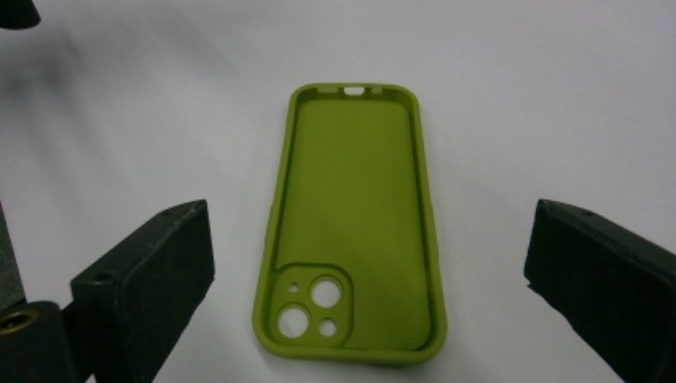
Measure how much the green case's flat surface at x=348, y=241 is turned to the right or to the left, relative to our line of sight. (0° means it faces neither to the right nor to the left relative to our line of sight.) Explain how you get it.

Normal (right, down, forward): [0.01, -0.56, -0.83]
Result: Right by 2°.

